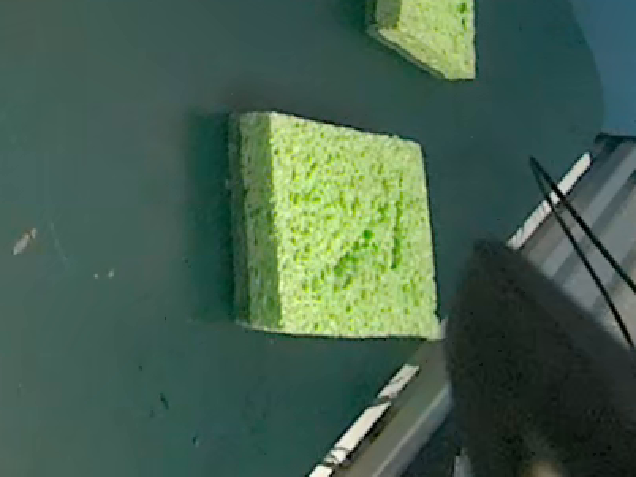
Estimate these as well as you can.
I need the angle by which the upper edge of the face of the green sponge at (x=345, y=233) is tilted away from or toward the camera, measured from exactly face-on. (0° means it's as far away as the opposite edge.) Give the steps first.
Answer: Normal (right, down, forward): (0.85, 0.00, -0.53)
Result: away from the camera by 1 degree
